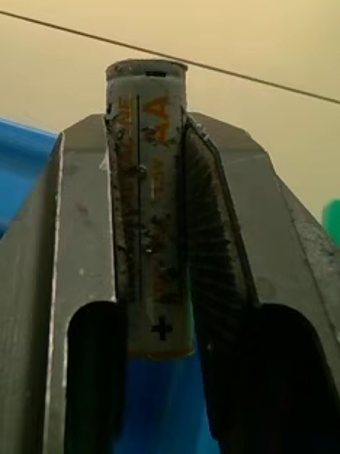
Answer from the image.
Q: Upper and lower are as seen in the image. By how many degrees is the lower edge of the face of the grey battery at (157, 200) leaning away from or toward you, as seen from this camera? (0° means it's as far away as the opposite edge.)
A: toward by 6 degrees
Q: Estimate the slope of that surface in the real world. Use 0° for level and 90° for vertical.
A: 20 degrees
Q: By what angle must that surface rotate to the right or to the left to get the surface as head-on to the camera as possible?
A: turn it left by 10 degrees
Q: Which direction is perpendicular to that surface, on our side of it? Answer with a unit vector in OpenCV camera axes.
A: (0.19, -0.06, -0.98)
